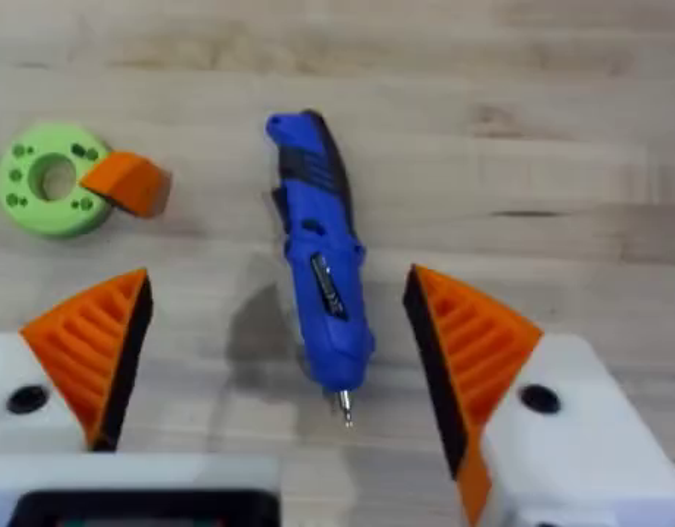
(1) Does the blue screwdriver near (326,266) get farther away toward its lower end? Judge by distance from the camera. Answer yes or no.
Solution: no
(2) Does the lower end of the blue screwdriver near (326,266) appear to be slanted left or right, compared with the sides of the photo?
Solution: right
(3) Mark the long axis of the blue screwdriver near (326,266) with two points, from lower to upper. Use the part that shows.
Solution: (352,426) and (300,109)
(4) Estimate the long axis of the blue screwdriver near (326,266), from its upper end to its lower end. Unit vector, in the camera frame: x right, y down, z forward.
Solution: x=0.16, y=0.98, z=-0.14
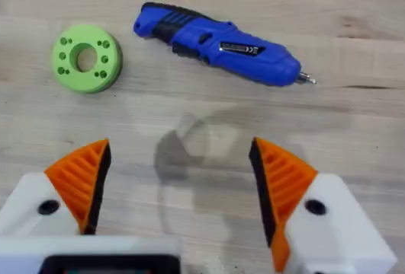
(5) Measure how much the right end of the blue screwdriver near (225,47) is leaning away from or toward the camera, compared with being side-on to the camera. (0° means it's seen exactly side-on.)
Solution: 7 degrees toward the camera
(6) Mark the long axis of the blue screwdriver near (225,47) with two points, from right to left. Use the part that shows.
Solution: (315,84) and (137,12)
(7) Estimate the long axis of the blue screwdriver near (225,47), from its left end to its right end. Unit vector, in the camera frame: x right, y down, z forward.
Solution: x=0.90, y=0.42, z=-0.06
